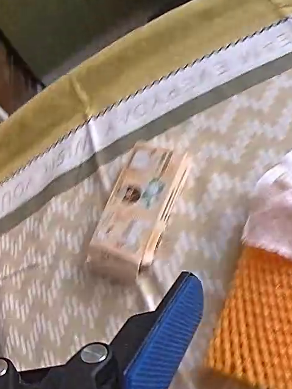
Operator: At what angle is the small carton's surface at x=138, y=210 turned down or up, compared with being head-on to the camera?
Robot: 28° up.
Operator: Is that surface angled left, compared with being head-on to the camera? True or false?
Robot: True.
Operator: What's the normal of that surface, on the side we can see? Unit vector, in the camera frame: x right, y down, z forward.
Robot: x=-0.43, y=-0.46, z=-0.78
